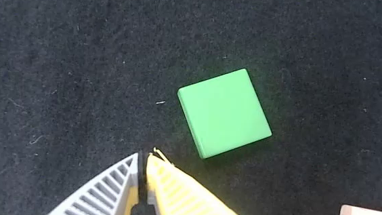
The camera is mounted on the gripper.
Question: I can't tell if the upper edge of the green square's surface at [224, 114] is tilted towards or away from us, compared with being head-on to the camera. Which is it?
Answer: Away from us

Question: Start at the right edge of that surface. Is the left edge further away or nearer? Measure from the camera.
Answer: Nearer

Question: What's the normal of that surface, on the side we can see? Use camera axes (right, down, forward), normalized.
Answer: (0.13, -0.19, -0.97)

